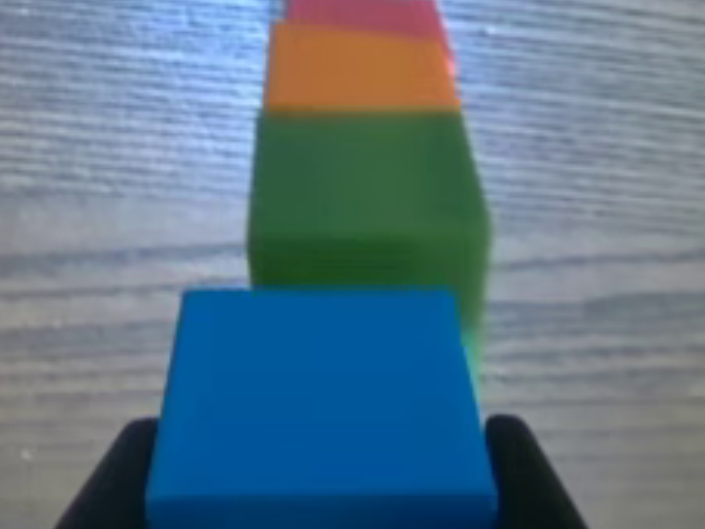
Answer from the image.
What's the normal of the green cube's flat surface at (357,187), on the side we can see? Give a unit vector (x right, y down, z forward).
(0.02, -0.72, -0.69)
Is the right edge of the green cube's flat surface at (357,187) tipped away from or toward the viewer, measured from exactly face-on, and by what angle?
2° away from the viewer
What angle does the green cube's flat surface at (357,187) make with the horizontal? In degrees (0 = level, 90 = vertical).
82°
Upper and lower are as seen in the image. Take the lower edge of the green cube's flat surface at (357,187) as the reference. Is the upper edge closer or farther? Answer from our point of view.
Farther
